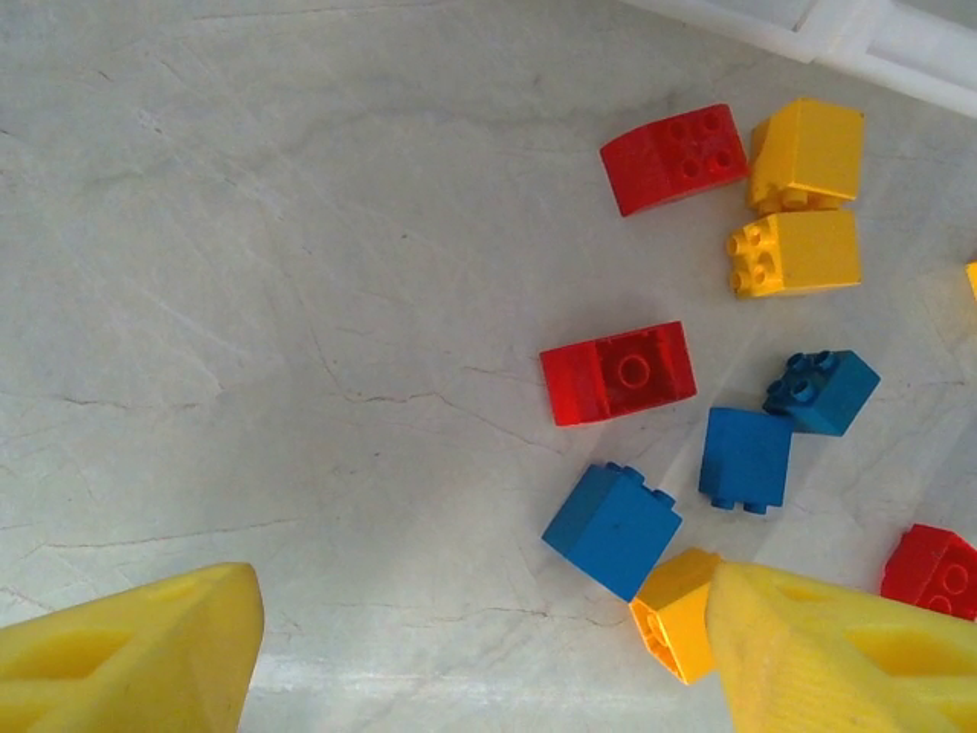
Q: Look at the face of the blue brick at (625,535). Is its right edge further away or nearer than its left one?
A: further away
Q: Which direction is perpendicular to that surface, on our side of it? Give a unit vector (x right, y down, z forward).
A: (0.20, -0.06, -0.98)
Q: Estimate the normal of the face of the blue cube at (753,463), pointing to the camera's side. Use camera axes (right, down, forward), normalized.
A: (0.17, -0.06, -0.98)
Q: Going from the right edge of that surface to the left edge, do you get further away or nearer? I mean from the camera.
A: nearer
